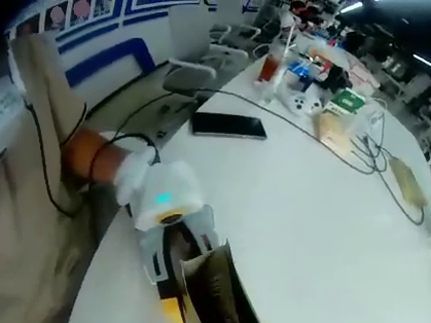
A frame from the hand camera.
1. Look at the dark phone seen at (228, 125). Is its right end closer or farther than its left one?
Farther.
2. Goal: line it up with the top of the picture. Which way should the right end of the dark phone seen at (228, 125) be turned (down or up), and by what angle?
Turn it up by 6 degrees.
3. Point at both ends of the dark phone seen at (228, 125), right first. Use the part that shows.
(268, 130) and (189, 122)
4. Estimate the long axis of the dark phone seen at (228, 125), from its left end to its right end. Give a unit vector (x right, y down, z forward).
x=0.97, y=0.05, z=0.22
